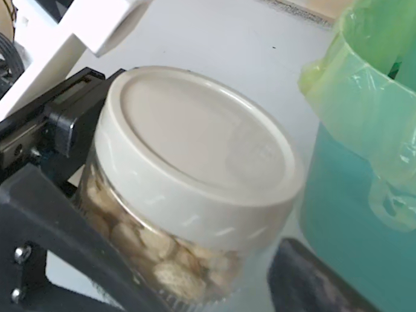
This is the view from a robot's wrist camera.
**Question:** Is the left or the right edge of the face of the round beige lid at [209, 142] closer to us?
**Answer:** left

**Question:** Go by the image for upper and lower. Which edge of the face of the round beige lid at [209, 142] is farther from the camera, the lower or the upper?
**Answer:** upper

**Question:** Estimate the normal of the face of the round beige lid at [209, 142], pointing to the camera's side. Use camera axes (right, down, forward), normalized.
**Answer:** (0.39, -0.69, -0.61)

